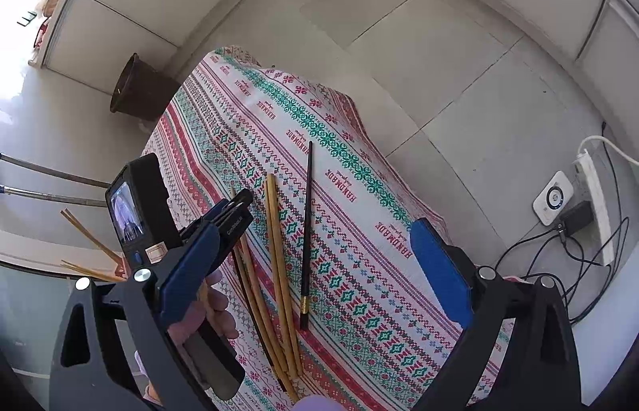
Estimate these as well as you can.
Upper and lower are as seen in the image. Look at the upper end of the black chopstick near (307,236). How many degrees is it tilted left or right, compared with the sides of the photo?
2° right

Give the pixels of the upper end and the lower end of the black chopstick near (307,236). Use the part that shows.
(310,141) and (303,330)

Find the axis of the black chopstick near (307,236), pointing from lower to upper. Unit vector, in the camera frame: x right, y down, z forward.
(0.03, -1.00, 0.06)

